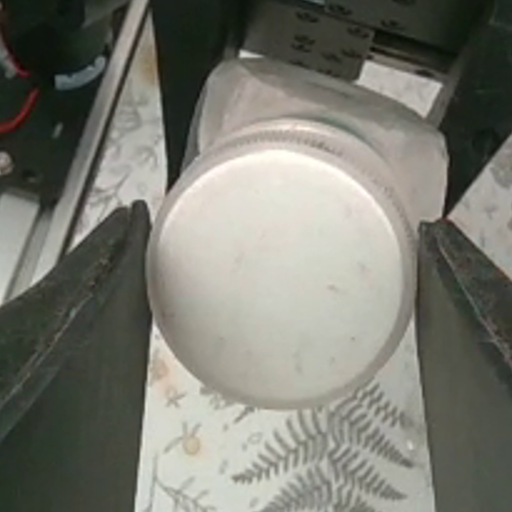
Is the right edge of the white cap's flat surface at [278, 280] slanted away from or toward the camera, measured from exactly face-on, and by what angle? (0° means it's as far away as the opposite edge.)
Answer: toward the camera by 5°
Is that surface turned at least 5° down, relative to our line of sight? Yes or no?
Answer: yes
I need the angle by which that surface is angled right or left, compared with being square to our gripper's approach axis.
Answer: left by 5°
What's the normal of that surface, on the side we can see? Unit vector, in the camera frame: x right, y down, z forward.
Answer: x=-0.11, y=0.24, z=-0.96
